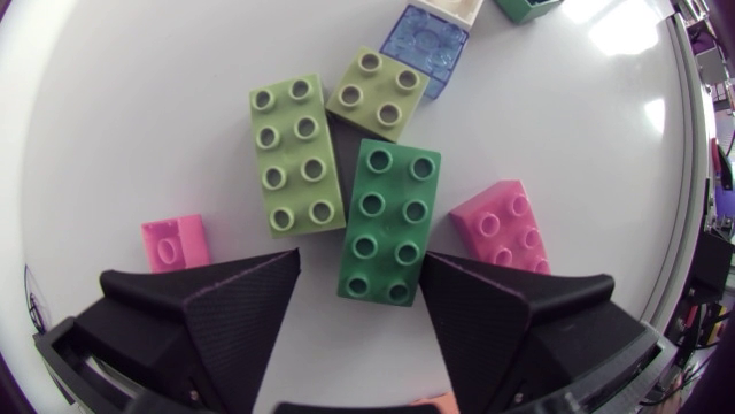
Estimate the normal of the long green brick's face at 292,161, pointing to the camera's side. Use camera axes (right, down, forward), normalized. [-0.01, 0.08, -1.00]
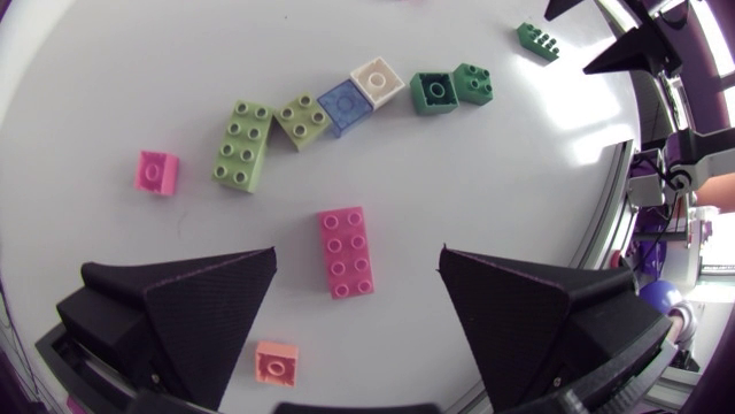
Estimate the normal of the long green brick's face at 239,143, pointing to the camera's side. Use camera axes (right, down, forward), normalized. [0.20, -0.03, -0.98]
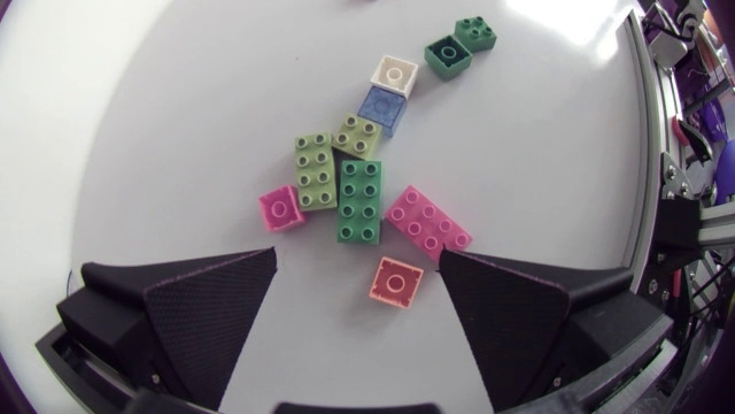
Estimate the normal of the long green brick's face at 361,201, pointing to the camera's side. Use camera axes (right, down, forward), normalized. [-0.15, -0.13, -0.98]
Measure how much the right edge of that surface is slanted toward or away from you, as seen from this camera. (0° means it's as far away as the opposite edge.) Toward me by 10°.
